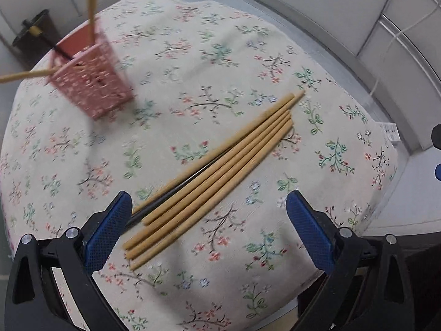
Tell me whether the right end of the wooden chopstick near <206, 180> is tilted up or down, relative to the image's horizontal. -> up
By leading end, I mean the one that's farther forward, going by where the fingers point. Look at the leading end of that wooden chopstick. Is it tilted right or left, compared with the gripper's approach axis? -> right
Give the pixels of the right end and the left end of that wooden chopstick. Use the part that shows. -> <287, 109> and <121, 245>
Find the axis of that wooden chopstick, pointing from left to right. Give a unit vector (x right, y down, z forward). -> [0.76, -0.63, 0.16]
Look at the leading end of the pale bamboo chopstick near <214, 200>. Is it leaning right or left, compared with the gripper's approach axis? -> right
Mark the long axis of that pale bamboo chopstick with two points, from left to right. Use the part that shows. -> <130, 269> and <292, 121>
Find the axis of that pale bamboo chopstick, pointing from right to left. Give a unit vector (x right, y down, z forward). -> [-0.72, 0.67, -0.16]
